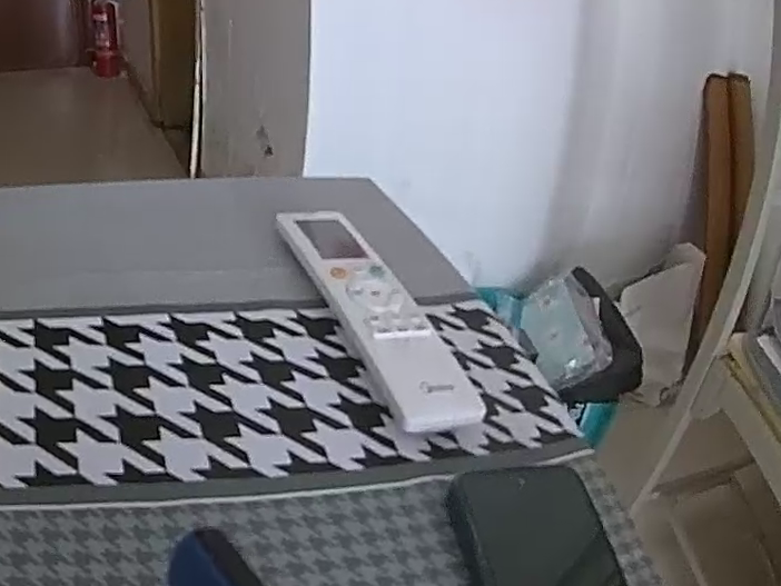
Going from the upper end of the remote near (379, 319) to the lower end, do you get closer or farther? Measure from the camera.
closer
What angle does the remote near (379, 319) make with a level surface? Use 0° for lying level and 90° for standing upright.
0°
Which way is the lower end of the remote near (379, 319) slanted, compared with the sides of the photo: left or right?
right
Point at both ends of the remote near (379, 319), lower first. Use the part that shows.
(454, 444) and (291, 201)
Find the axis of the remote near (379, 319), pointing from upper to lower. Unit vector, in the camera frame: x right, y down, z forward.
(0.45, 0.54, -0.71)
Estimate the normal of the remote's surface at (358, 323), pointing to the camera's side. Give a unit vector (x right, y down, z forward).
(0.23, -0.84, -0.49)
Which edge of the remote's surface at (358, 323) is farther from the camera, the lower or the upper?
upper
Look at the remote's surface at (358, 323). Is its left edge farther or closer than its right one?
closer
